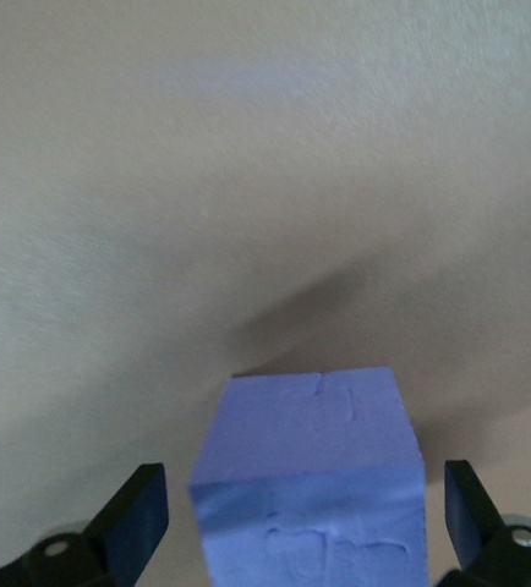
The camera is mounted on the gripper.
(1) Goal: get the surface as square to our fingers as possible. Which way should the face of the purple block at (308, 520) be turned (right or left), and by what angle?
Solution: turn it 1° left
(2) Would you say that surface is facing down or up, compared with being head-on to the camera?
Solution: down
